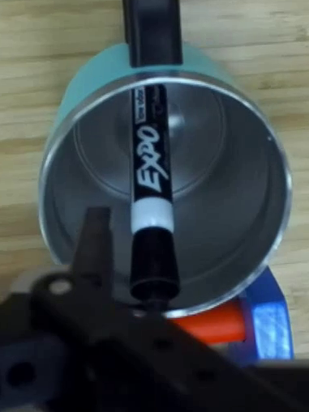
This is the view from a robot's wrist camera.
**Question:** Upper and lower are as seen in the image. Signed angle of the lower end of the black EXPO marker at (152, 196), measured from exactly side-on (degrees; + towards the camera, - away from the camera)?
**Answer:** 32

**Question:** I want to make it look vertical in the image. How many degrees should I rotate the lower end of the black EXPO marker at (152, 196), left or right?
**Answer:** Turn it left by 1 deg

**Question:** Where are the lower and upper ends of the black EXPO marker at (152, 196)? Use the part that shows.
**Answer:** (154, 310) and (150, 84)

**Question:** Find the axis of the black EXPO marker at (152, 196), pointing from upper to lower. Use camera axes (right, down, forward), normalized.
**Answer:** x=0.02, y=0.87, z=-0.50

